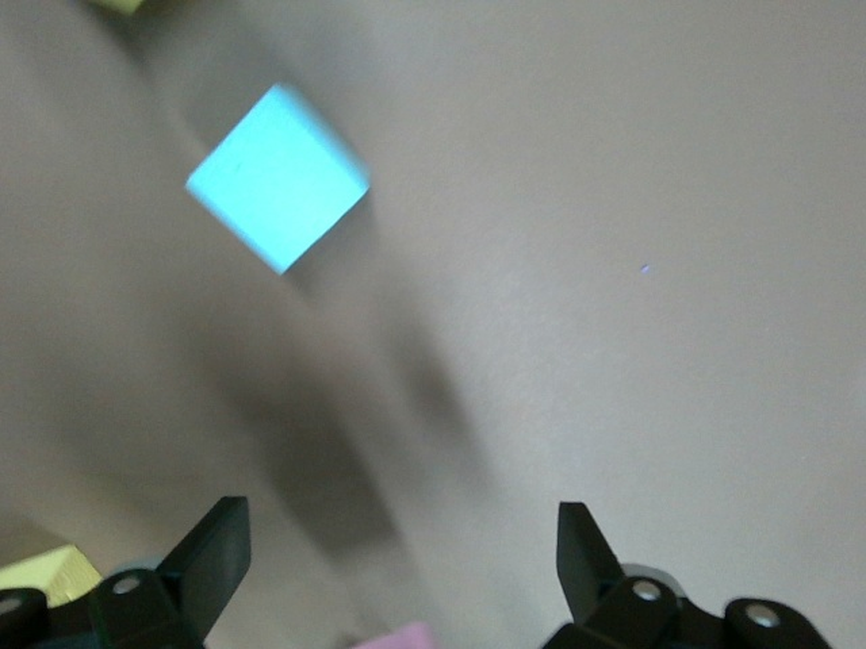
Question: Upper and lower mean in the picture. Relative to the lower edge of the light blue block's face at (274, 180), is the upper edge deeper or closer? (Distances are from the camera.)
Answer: closer

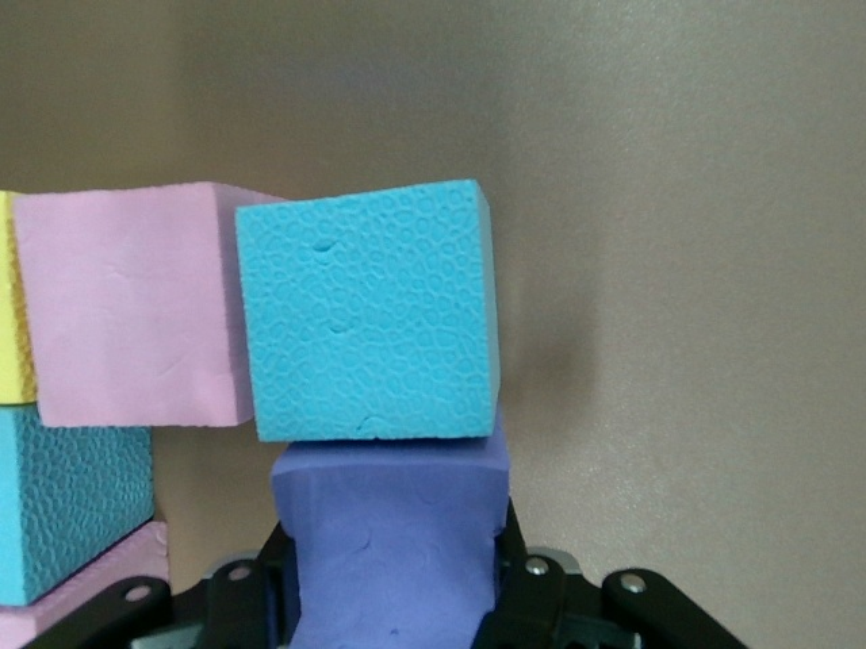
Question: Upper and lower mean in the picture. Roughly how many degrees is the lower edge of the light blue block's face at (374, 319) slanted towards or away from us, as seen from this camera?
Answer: away by 4°

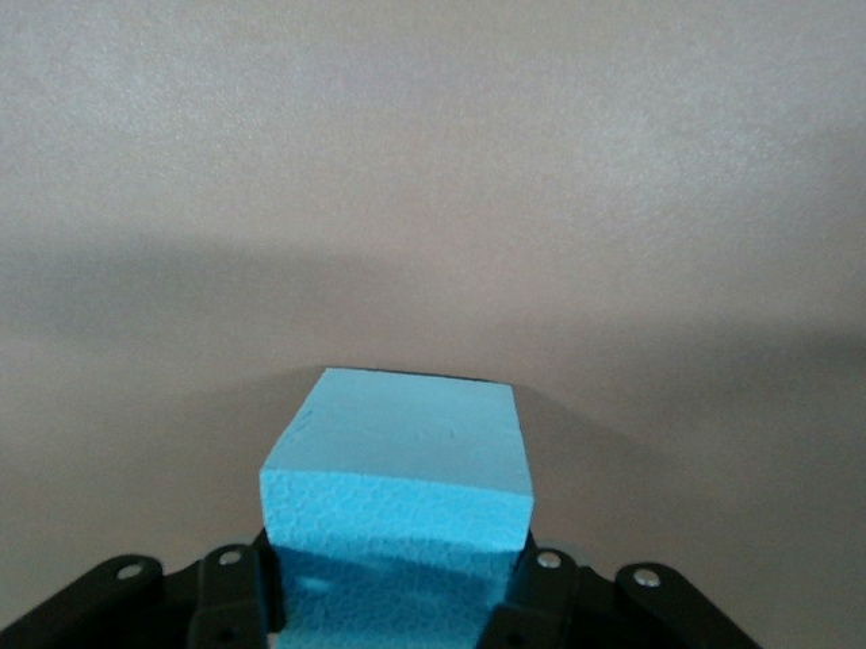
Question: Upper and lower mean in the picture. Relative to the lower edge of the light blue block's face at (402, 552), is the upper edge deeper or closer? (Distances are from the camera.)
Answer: closer

